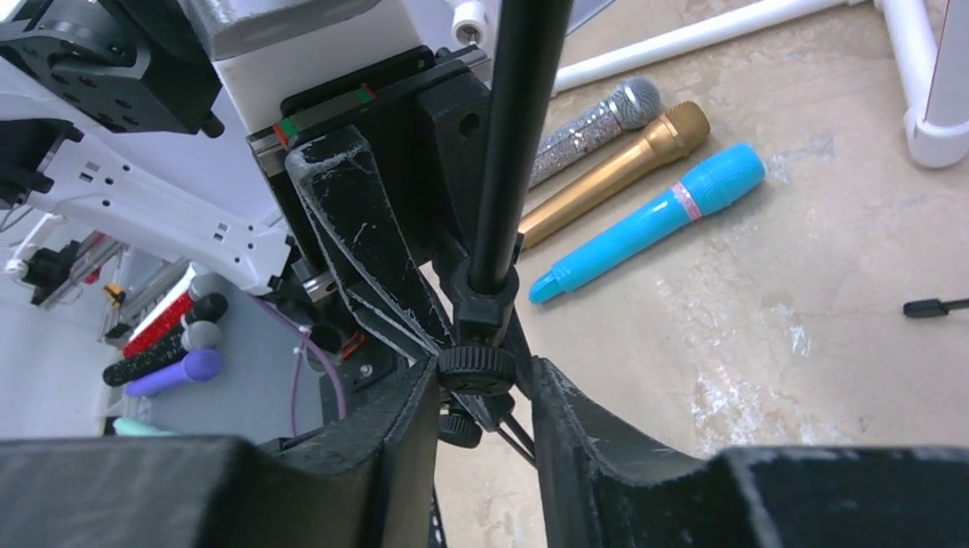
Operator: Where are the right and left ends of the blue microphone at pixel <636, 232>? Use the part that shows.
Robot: <758, 157> and <529, 298>
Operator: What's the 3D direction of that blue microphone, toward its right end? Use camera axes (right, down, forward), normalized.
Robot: (0.78, -0.52, -0.34)
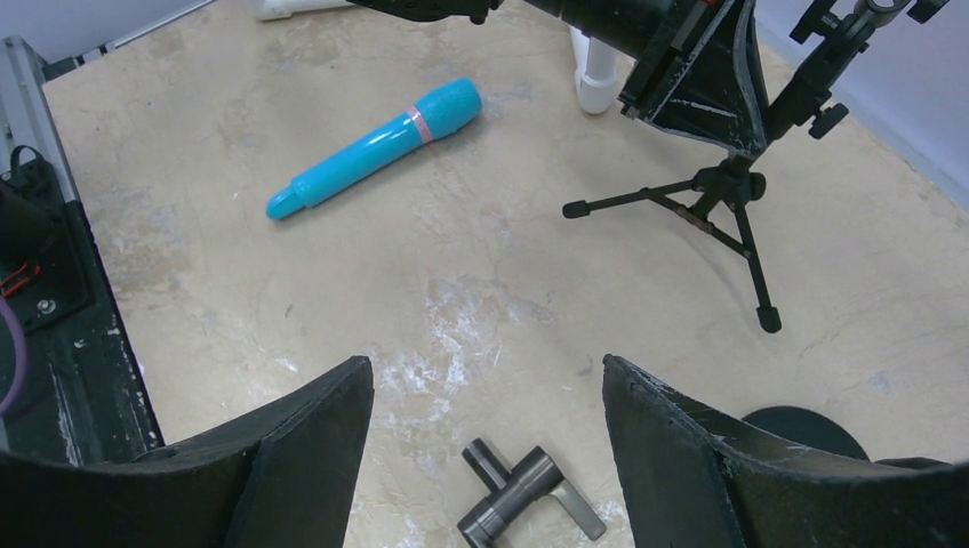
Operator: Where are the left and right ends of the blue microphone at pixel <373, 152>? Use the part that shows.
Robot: <266, 214> and <478, 92>
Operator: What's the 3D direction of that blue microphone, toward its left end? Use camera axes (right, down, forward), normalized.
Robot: (-0.85, 0.52, -0.06)
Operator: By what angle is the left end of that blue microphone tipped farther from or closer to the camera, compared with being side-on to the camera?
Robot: 0 degrees
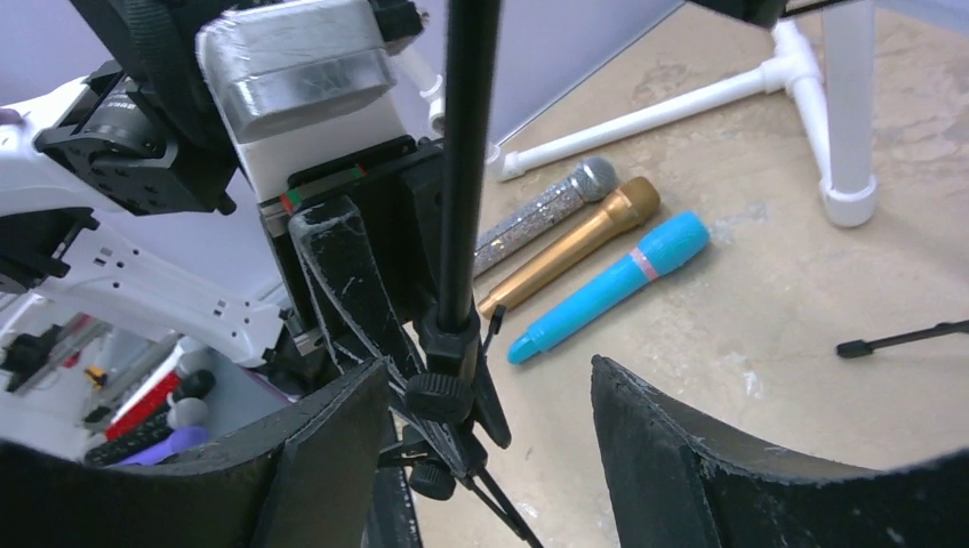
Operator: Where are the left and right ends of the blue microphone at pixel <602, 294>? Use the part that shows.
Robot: <508, 360> and <701, 222>
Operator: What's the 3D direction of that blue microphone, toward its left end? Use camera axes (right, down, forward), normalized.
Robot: (-0.77, 0.60, 0.24)
